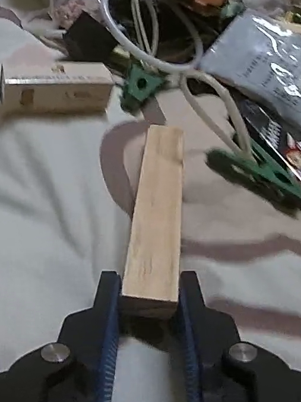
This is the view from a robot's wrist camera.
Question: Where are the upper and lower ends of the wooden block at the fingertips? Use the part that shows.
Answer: (165, 125) and (148, 318)

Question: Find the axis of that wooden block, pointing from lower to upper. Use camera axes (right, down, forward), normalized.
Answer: x=0.08, y=-0.70, z=0.71

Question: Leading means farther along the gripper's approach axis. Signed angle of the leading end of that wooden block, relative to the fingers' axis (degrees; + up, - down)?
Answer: 28

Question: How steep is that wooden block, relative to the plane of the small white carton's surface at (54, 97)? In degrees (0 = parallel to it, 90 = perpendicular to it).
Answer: 62 deg

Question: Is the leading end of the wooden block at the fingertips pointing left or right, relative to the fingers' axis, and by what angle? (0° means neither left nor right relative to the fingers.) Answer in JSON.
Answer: {"direction": "right", "degrees": 6}

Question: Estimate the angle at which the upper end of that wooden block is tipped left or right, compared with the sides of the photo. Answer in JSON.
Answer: {"direction": "right", "degrees": 5}

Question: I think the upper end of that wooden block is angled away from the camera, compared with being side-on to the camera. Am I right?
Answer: Yep

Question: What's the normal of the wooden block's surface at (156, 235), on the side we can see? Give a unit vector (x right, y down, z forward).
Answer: x=0.09, y=-0.71, z=-0.70

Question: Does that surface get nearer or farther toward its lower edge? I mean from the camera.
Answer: Nearer

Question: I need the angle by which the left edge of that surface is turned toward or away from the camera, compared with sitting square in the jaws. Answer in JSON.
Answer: {"direction": "toward", "degrees": 4}

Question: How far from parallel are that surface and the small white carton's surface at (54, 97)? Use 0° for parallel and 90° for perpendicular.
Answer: 85 deg

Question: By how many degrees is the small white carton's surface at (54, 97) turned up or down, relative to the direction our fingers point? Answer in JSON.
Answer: {"direction": "down", "degrees": 34}

